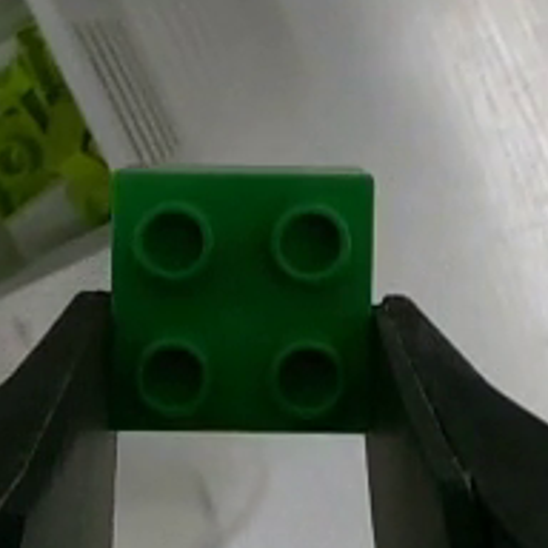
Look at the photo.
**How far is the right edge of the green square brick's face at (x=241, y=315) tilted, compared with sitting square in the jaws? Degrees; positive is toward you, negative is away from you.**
3

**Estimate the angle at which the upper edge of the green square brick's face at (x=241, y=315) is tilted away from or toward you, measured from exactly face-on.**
8 degrees toward me

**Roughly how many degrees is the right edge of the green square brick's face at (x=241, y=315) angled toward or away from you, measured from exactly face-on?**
3 degrees toward me

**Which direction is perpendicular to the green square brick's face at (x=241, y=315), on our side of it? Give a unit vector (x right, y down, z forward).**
[-0.03, 0.11, -0.99]

